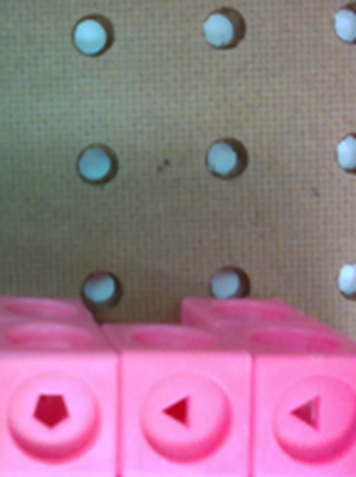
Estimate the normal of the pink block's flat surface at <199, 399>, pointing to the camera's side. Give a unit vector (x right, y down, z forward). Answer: (0.24, 0.05, -0.97)
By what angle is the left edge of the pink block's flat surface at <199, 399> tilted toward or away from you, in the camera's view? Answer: 15° toward
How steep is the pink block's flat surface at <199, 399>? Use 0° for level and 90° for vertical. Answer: 5°
